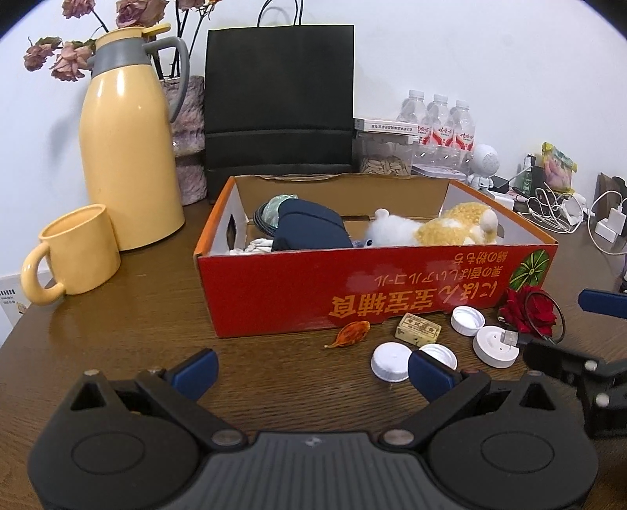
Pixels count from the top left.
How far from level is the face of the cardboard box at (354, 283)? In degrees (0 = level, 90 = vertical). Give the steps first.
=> Normal (right, down, forward): [0.15, 0.50, -0.85]
Up: [0.01, -0.88, -0.47]
Result: 88°
